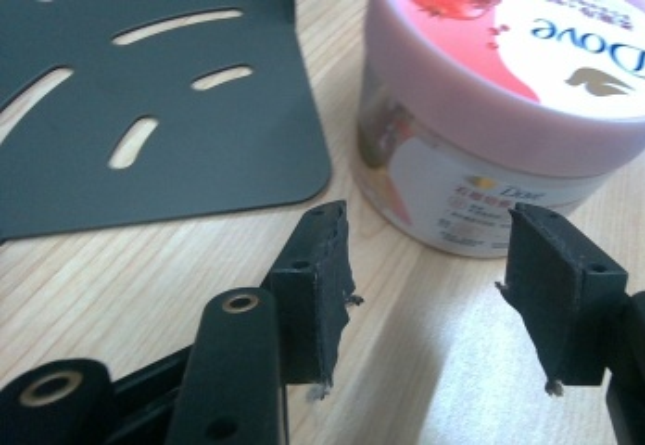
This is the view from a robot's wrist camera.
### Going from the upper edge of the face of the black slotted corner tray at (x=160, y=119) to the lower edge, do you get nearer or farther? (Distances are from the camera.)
nearer

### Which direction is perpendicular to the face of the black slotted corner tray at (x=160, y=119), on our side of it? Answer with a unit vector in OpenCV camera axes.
(0.05, -0.52, -0.85)

